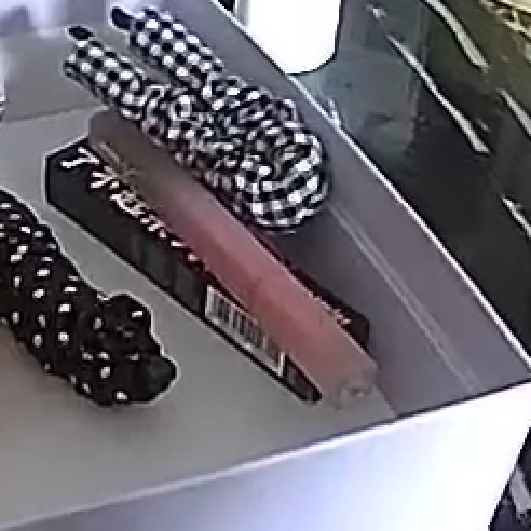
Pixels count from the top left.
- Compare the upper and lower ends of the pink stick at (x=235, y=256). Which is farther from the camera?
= upper
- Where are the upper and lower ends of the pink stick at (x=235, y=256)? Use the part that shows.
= (x=95, y=115) and (x=370, y=399)
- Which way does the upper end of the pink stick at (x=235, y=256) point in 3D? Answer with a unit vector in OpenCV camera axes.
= x=-0.57, y=-0.58, z=0.58
